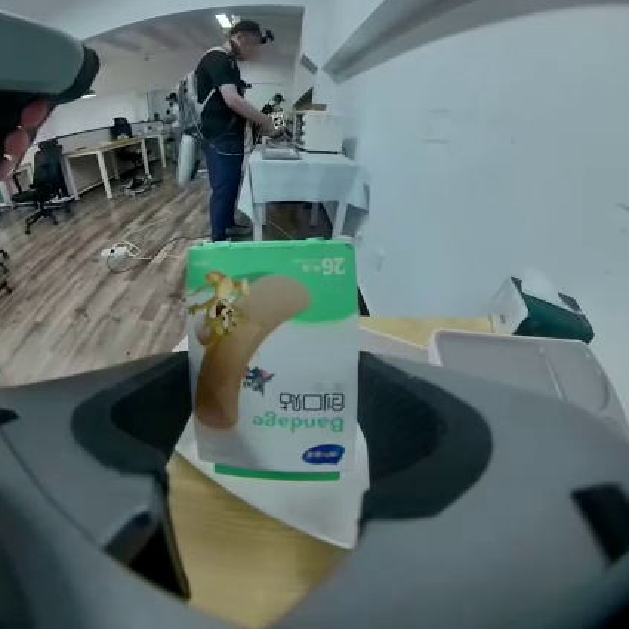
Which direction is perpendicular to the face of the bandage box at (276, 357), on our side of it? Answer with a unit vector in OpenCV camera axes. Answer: x=0.13, y=0.13, z=-0.98
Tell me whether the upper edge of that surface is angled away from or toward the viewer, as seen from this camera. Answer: Toward the viewer
